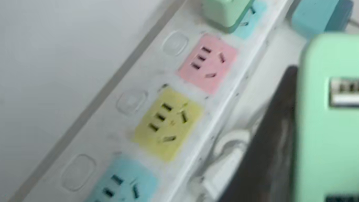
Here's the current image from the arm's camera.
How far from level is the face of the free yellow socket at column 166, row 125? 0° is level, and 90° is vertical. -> 0 degrees.
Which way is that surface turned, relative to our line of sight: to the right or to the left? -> Left.
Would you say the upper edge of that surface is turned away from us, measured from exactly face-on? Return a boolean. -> True
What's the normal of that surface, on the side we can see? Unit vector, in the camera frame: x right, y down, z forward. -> [-0.22, -0.31, -0.92]
